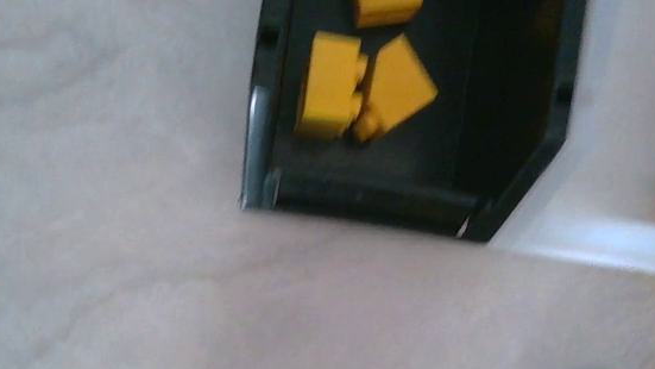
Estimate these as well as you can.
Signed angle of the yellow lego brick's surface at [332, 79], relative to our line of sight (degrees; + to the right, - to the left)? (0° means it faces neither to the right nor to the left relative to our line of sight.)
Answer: 9
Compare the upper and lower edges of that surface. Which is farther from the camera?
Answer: the upper edge
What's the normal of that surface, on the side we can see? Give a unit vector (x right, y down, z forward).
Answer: x=0.14, y=-0.11, z=-0.98
